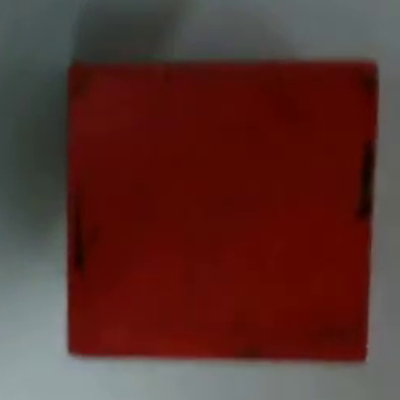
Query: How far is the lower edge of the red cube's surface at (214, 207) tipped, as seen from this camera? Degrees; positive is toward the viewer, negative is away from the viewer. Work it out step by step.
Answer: Normal (right, down, forward): x=0.12, y=0.10, z=-0.99
Result: -6
